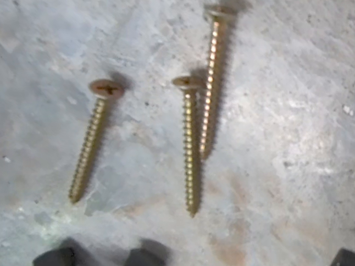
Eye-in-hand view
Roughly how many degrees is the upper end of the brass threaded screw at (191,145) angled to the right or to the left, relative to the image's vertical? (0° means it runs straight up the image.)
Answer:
Left by 2 deg
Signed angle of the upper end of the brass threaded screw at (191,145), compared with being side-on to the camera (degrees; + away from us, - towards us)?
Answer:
-28
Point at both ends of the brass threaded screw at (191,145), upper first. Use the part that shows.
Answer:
(189,75) and (193,216)
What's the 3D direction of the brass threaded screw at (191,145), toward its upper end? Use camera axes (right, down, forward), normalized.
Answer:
[-0.05, -0.90, -0.43]
